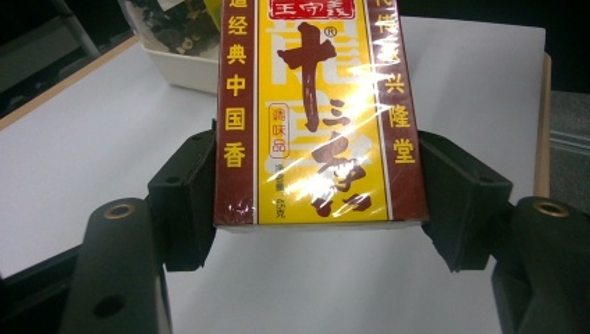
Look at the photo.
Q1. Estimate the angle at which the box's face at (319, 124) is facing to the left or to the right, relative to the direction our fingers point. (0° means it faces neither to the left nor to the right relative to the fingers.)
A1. 0 degrees

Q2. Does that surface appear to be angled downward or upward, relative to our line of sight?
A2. upward

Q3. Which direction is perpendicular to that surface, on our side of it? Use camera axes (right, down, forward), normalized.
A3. (0.00, -0.26, -0.96)

